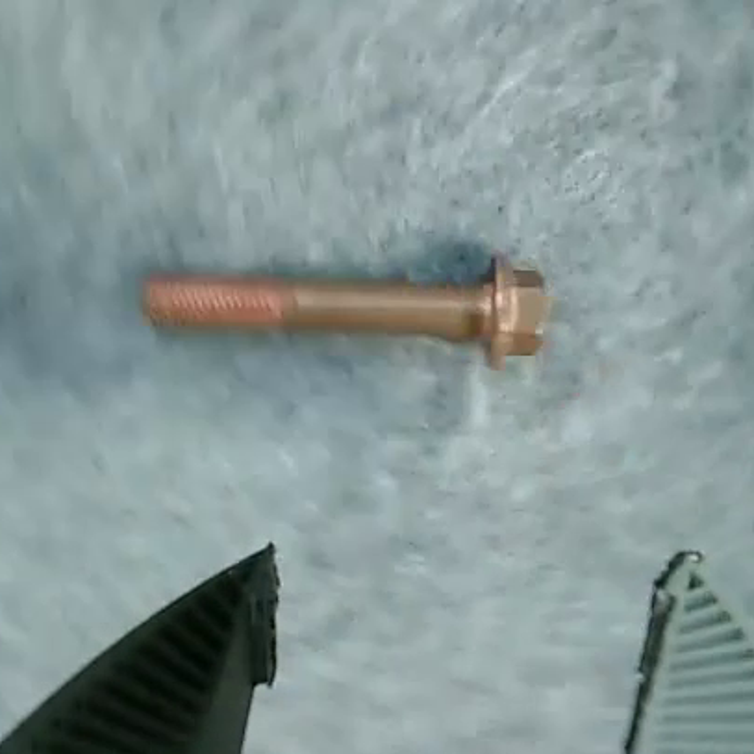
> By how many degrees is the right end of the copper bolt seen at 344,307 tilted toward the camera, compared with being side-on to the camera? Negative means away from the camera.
5
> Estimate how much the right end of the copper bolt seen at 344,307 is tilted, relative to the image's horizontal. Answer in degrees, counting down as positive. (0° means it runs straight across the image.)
3
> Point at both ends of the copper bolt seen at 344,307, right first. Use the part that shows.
547,318 and 143,296
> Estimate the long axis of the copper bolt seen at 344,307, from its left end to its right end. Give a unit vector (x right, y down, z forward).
[1.00, 0.06, -0.04]
